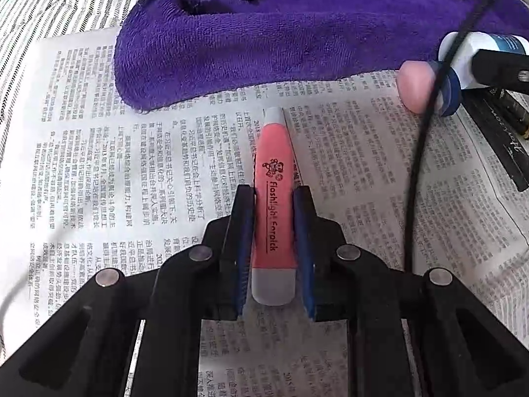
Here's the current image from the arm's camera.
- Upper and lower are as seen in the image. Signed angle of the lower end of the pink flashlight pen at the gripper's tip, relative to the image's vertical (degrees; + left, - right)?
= 1
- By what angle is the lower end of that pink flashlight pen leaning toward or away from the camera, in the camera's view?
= 16° toward
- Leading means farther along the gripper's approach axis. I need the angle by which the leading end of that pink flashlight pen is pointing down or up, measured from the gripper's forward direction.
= 44° up
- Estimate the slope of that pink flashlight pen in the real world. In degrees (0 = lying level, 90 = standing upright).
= 3°
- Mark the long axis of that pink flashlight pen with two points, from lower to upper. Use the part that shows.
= (273, 305) and (276, 107)
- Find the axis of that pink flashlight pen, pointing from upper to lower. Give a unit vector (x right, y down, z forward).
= [-0.03, 0.96, -0.27]
